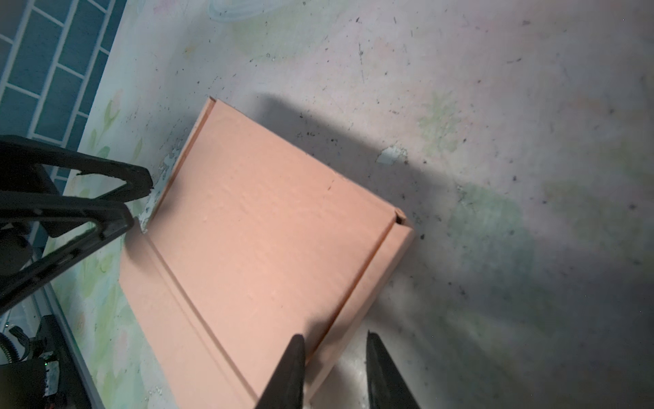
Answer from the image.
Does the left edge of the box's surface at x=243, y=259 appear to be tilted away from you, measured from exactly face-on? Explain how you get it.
Normal (right, down, forward): [-0.46, -0.22, -0.86]
Result: yes
